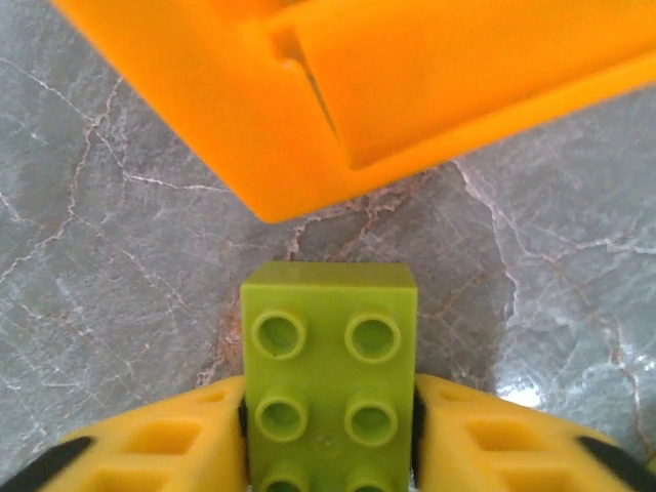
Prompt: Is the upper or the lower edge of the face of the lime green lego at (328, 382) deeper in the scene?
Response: lower

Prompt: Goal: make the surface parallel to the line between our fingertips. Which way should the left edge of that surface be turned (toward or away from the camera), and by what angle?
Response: turn it toward the camera by 3 degrees

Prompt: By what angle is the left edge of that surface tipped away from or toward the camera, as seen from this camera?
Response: away by 5 degrees

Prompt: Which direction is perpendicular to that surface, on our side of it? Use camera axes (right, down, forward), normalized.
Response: (-0.07, 0.18, -0.98)

